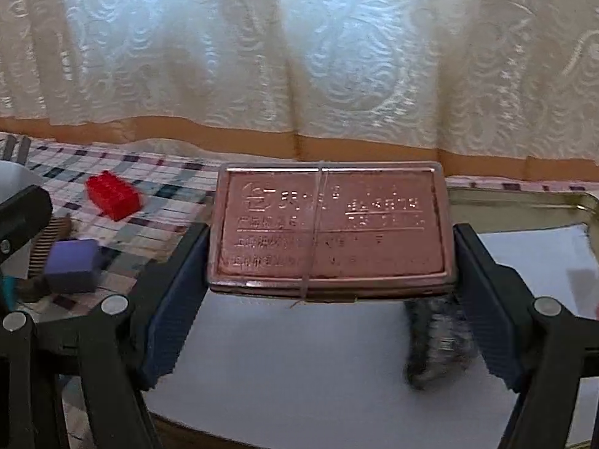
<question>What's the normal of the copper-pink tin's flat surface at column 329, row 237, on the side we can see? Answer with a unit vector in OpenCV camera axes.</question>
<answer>x=-0.13, y=-0.42, z=-0.90</answer>
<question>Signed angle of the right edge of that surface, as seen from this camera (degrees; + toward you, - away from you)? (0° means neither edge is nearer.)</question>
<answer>4</answer>
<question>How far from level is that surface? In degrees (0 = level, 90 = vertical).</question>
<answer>29°.</answer>
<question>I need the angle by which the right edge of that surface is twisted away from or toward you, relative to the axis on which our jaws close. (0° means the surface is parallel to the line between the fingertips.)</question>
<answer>4° toward.</answer>
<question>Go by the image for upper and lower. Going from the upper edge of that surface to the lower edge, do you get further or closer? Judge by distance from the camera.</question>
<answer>Closer.</answer>
